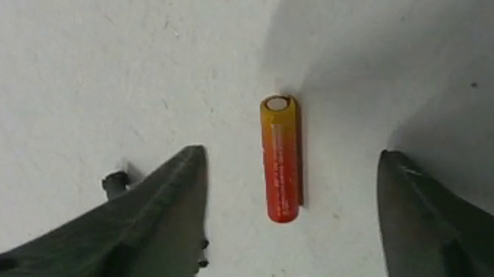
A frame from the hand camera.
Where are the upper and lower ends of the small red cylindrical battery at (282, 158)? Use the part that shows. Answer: (278, 95) and (285, 222)
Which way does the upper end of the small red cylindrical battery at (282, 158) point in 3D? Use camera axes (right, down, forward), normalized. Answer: (-0.08, -0.80, -0.59)
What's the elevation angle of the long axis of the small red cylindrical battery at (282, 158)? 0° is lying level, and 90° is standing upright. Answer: 0°
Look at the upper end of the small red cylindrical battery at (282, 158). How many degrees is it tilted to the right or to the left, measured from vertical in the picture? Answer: 3° left
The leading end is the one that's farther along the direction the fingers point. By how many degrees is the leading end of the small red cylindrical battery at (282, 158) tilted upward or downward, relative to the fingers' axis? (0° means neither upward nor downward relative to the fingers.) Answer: 72° up
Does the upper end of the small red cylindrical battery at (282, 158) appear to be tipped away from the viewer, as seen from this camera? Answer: no
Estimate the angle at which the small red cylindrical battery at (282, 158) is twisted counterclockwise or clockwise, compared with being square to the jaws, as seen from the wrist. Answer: 2° CCW
